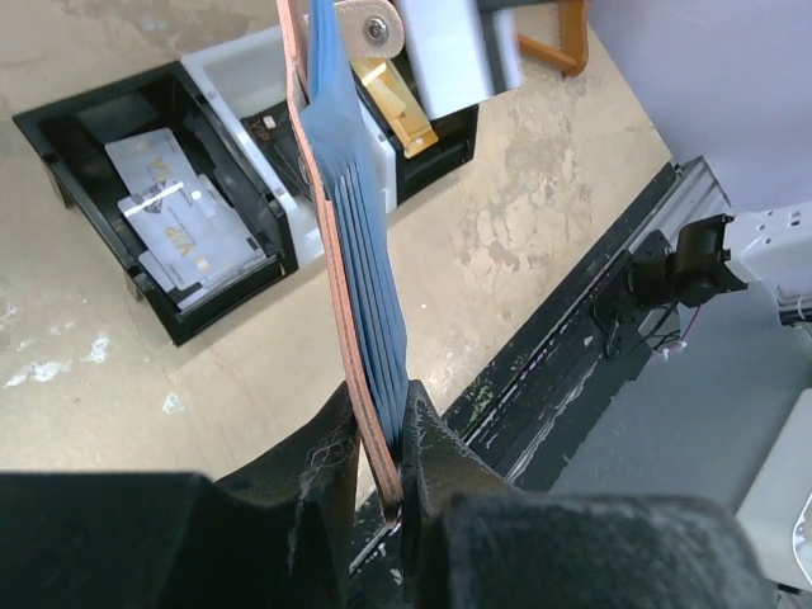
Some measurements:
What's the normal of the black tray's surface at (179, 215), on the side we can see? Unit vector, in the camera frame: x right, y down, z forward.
(0.43, -0.18, -0.89)

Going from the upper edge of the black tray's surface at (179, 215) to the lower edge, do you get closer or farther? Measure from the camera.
closer

